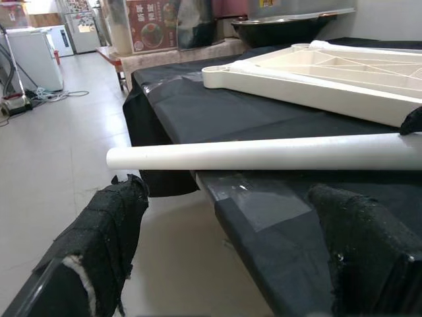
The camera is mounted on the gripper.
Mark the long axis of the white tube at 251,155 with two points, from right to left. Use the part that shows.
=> 421,150 and 107,159
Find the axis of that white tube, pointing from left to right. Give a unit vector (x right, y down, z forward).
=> [0.97, -0.03, -0.24]
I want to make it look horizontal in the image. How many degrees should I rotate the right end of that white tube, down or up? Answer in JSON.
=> {"turn": "down", "degrees": 2}
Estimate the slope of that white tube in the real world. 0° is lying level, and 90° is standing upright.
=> 3 degrees.
